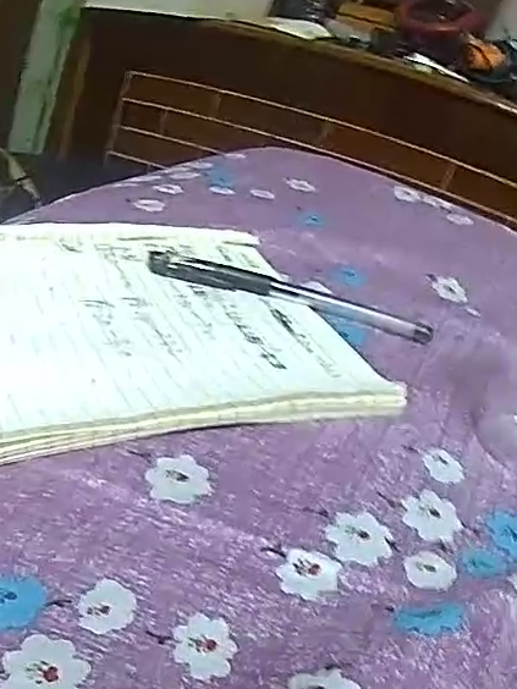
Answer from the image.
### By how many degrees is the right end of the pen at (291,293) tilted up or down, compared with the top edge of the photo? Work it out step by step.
Ends: right (433,336); left (147,260)
Result: 15 degrees down

